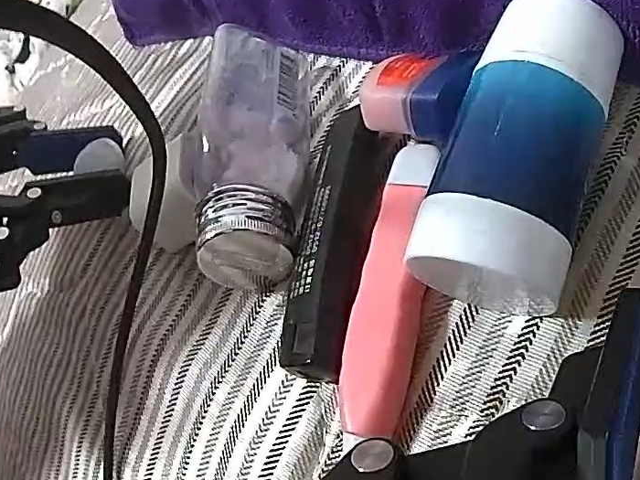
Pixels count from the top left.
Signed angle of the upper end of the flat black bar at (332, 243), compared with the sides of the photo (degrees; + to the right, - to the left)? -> 12
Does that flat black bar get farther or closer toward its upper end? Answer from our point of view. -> farther
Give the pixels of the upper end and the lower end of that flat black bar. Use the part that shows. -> (369, 110) and (310, 379)
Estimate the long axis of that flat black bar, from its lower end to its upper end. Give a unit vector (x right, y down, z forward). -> (0.24, -0.88, 0.40)
